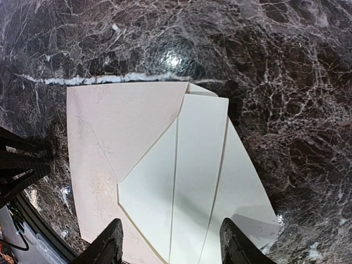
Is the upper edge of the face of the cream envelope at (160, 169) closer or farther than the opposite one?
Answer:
closer
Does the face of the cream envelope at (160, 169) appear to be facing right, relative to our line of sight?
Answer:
no
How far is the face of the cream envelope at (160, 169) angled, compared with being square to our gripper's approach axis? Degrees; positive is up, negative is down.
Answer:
18
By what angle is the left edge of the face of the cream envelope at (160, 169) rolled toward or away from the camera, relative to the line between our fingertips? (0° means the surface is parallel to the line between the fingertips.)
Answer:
away from the camera by 23°
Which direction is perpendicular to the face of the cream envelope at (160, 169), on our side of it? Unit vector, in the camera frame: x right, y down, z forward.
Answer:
x=-0.37, y=0.12, z=-0.92
